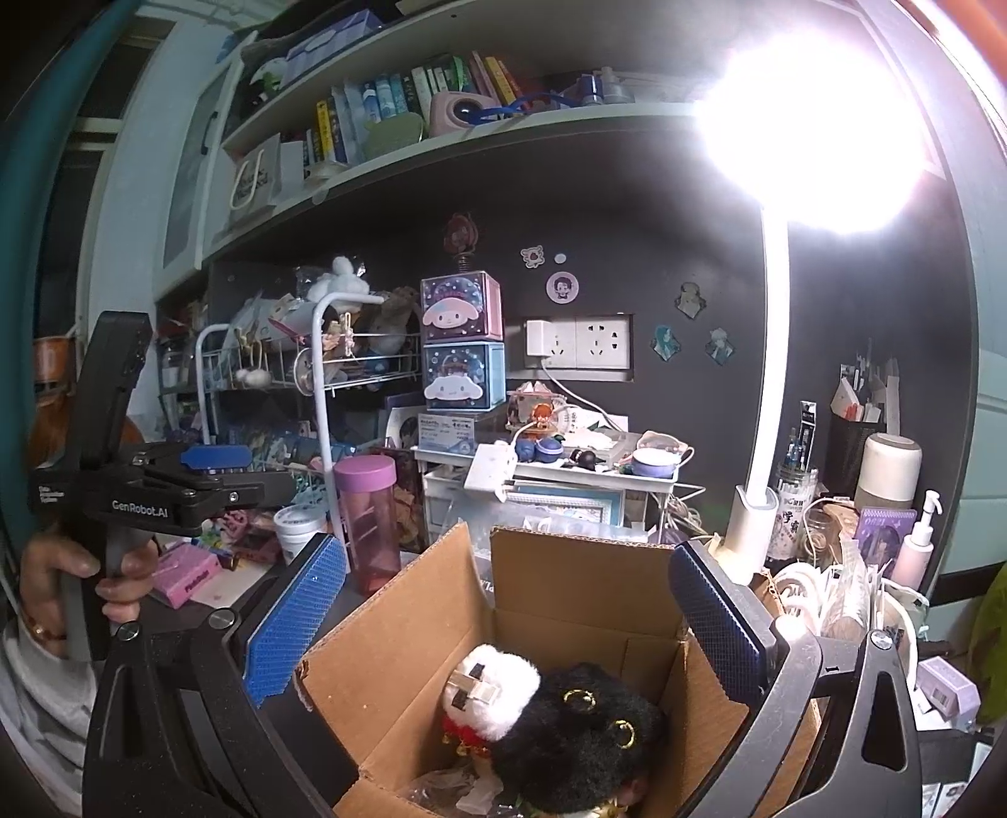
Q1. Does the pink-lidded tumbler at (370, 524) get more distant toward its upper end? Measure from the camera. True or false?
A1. False

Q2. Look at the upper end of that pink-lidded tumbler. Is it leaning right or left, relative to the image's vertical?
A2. Left

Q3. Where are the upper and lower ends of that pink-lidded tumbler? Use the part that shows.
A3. (360, 455) and (383, 593)

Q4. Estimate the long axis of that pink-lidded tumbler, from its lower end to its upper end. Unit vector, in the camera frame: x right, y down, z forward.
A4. (0.00, -0.98, -0.22)

